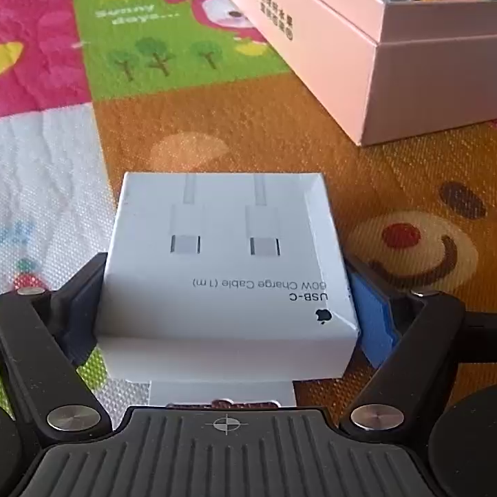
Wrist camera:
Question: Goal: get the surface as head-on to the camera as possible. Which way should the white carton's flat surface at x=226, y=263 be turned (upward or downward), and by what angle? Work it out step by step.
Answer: Normal (right, down, forward): (0.04, -0.64, -0.77)
Result: turn it down by 38 degrees

